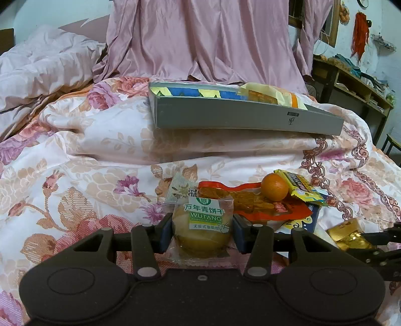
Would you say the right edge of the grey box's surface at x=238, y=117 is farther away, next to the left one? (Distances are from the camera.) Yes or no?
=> yes
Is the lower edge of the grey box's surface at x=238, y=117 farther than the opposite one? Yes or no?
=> yes
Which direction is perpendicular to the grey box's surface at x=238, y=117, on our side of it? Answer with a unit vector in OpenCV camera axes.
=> (0.29, 0.53, -0.79)
